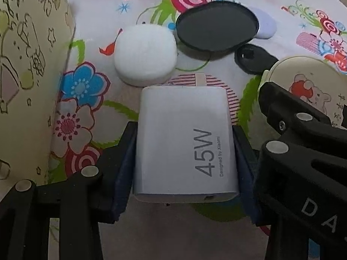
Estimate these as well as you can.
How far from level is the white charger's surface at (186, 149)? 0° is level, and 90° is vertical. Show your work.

Normal (right, down, forward): x=-0.04, y=-0.41, z=-0.91
Up: x=0.03, y=-0.40, z=-0.92
Result: 4 degrees

